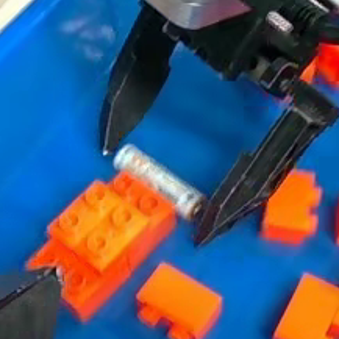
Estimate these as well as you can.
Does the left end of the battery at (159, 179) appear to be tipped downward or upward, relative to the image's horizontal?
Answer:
upward
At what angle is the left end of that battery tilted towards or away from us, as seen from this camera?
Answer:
22° away from us
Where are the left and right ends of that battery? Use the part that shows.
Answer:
(118, 150) and (199, 208)
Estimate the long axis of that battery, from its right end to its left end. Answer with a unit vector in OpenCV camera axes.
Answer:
[-0.76, -0.53, 0.37]
